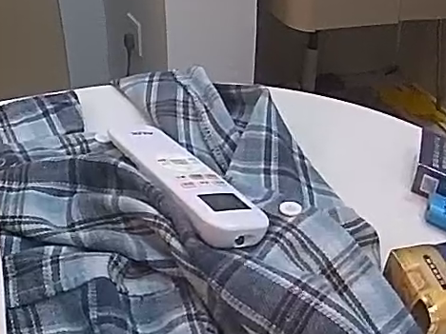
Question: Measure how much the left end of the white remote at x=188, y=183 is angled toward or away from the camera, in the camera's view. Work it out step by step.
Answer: Ends: left x=118, y=121; right x=255, y=247
Axis, right to left (right, down, forward): [-0.54, -0.40, 0.74]
Result: 51° away from the camera

